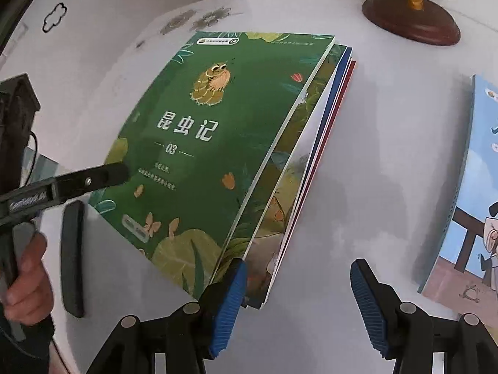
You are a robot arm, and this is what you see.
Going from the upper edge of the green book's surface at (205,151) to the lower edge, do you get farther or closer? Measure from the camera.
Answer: Closer.
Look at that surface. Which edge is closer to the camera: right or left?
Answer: The right edge.
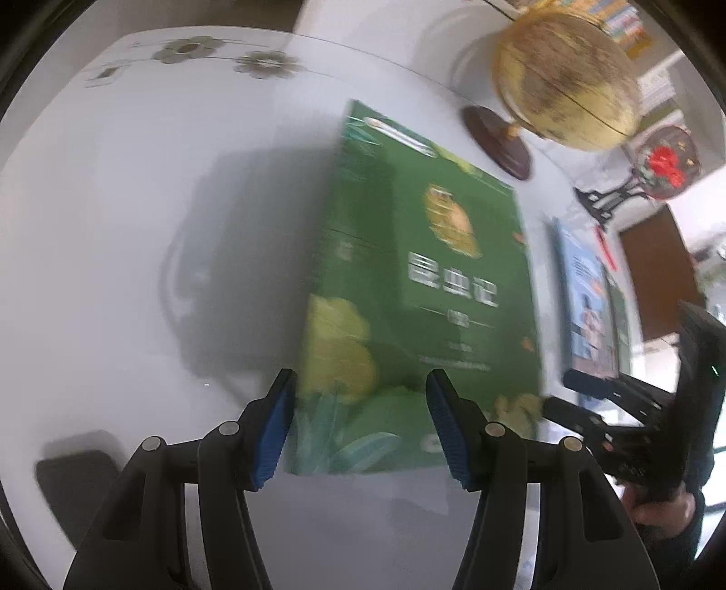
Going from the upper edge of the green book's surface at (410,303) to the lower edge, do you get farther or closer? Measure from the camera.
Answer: Closer.
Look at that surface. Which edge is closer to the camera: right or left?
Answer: The left edge.
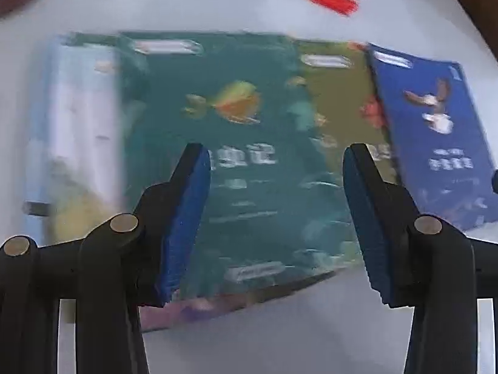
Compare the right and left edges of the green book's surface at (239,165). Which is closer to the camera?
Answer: The left edge.
